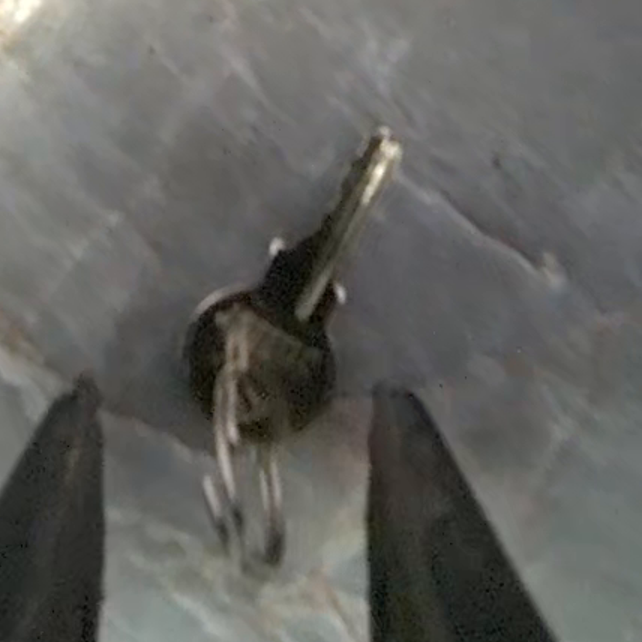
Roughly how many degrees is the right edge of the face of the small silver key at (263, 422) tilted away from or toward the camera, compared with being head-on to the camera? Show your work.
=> Normal (right, down, forward): (0.14, 0.58, -0.80)
Result: 7 degrees away
